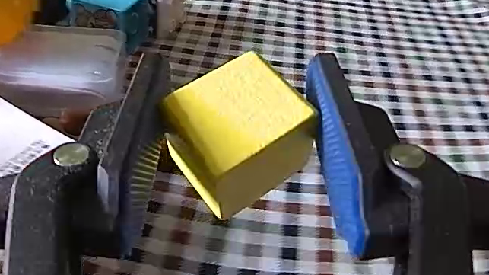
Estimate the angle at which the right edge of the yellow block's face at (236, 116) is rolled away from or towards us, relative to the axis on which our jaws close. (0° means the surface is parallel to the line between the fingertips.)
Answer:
4 degrees towards
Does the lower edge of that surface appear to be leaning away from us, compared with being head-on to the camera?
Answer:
no
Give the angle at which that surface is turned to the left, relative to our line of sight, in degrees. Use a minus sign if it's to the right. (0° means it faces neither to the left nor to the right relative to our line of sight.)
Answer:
5
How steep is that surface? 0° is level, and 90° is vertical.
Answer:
23 degrees
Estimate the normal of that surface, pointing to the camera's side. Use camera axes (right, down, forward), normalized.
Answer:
[-0.06, -0.44, -0.90]
